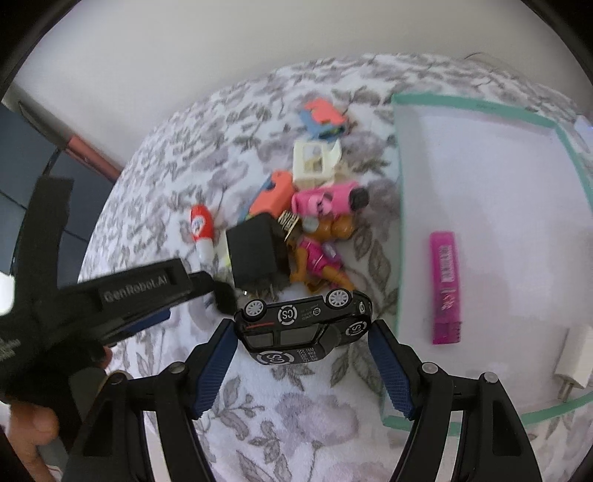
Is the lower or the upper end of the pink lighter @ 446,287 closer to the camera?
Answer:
lower
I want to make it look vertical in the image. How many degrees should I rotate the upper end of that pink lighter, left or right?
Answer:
turn it 3 degrees right
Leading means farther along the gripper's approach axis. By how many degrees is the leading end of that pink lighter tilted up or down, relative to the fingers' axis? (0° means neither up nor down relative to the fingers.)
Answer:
57 degrees up
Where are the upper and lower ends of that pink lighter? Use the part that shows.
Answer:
440,231 and 446,344
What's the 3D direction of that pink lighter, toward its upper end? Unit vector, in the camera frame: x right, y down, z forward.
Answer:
x=0.11, y=-0.91, z=0.39
